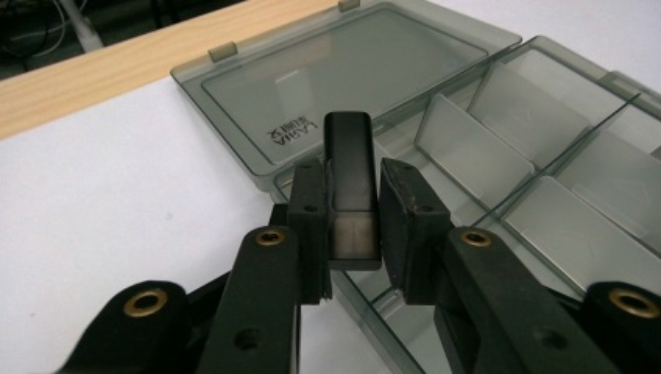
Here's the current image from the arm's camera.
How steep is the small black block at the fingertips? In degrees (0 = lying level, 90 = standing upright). 9 degrees
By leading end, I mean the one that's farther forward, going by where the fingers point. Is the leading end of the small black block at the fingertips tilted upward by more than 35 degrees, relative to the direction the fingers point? Yes
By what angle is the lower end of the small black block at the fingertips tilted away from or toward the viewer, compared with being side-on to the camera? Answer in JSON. {"direction": "toward", "degrees": 24}
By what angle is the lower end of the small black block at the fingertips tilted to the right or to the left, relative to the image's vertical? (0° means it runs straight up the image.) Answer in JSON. {"direction": "right", "degrees": 1}
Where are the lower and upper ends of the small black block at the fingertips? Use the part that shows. x=353, y=270 and x=350, y=111
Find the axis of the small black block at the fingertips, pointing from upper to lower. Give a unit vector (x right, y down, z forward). (-0.01, 0.92, -0.40)
